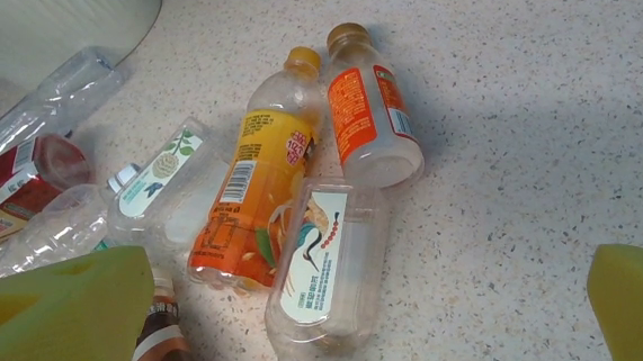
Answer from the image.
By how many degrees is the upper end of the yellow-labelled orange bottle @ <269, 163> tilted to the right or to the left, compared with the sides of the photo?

19 degrees to the right

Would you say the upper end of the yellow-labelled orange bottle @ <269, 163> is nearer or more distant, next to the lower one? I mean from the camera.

more distant

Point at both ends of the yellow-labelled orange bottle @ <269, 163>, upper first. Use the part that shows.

<309, 48> and <225, 290>

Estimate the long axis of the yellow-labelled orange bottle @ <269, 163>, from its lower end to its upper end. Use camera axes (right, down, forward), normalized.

x=0.22, y=-0.87, z=0.44

